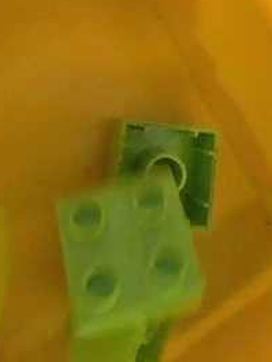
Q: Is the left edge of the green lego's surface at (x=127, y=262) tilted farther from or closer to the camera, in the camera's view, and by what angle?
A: closer to the camera by 4°
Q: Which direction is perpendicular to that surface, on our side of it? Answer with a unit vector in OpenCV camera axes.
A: (0.07, -0.17, -0.98)
